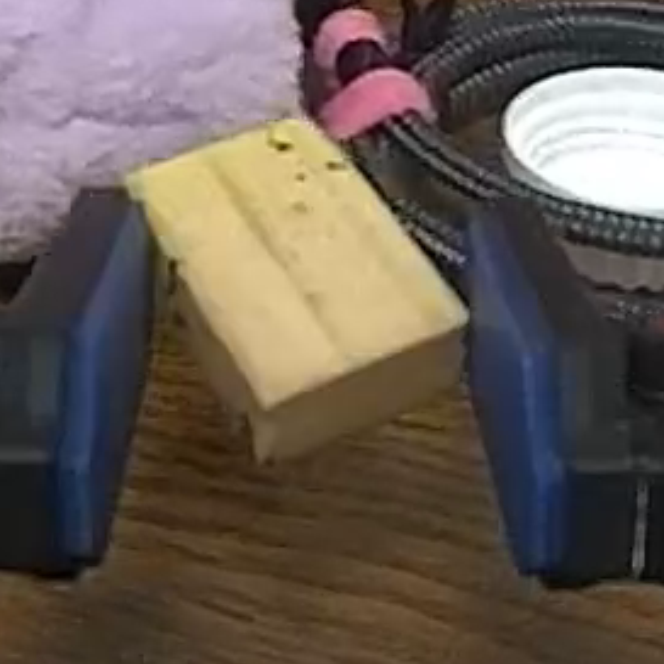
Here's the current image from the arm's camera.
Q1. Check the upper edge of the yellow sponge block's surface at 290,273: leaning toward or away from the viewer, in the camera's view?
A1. away

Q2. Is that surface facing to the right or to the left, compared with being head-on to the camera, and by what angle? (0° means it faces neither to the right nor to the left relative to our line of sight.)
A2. right by 2 deg

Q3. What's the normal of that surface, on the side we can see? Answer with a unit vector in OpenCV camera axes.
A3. [0.05, -0.59, -0.81]

